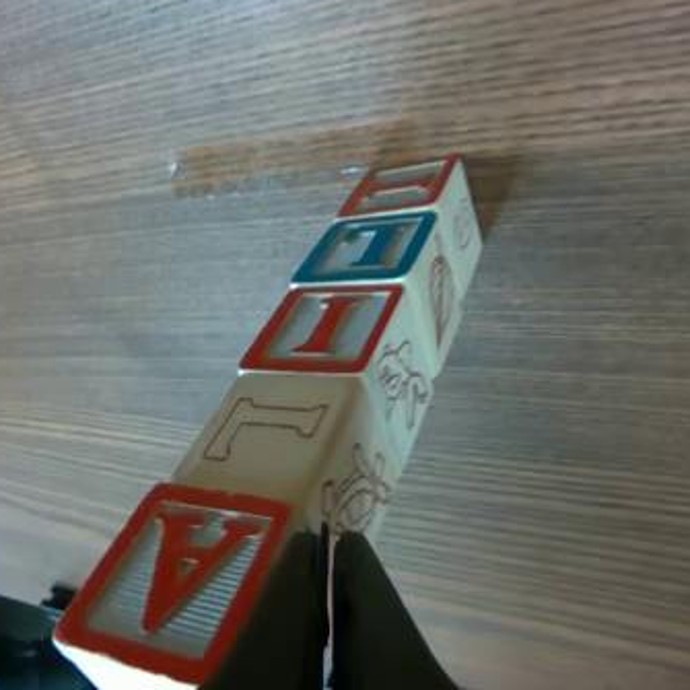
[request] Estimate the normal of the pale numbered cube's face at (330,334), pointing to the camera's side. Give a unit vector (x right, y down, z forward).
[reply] [-0.29, -0.76, -0.58]
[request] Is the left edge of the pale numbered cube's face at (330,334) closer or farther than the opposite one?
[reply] Farther
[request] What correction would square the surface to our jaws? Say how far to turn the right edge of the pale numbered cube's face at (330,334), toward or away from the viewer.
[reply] Turn it 18° away from the viewer
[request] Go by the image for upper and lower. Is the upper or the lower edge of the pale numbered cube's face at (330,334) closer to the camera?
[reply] Lower
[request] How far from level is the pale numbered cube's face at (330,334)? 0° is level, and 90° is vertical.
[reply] 89°
